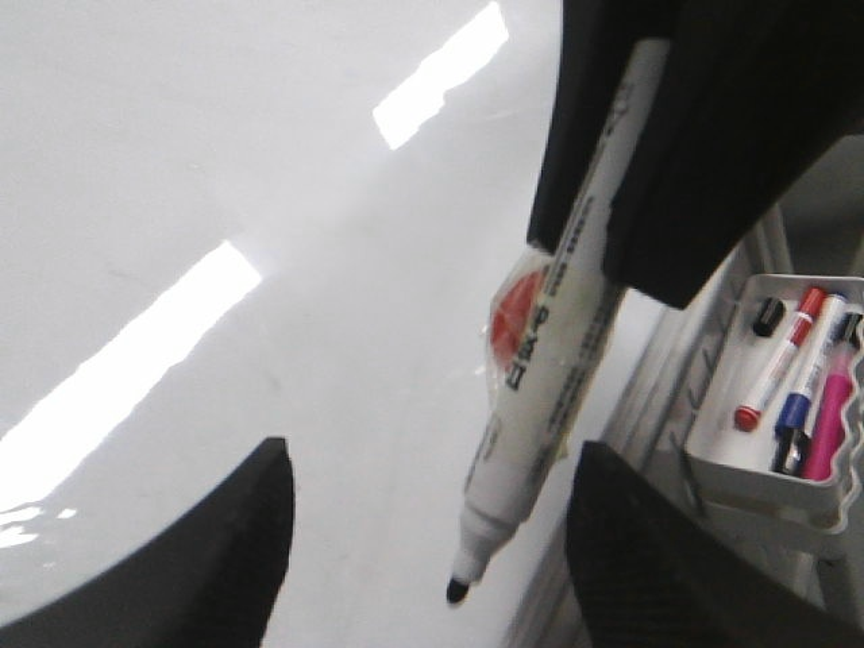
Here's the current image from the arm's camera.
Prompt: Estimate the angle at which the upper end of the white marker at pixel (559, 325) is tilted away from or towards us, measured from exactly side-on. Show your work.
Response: Ends: upper (655, 37); lower (467, 609)
Axis, lower to upper (right, down, forward): [0.29, -0.94, -0.16]
Result: 7 deg towards

